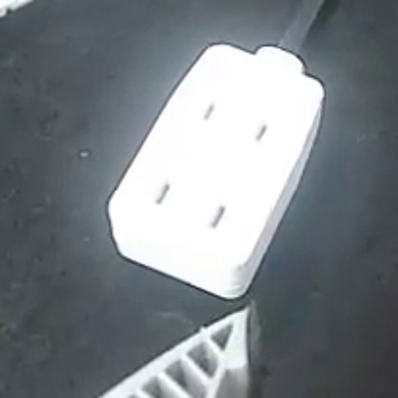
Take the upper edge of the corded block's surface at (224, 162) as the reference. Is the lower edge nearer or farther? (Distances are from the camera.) nearer
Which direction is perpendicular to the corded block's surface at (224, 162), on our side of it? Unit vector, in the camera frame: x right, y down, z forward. x=-0.03, y=-0.45, z=-0.89
